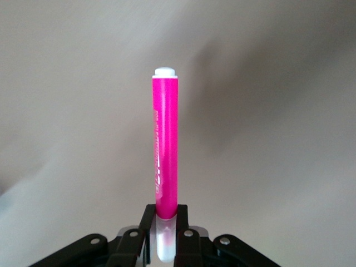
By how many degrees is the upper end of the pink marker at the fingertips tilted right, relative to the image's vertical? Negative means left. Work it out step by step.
Ends: upper (165, 67); lower (166, 219)
Result: 0

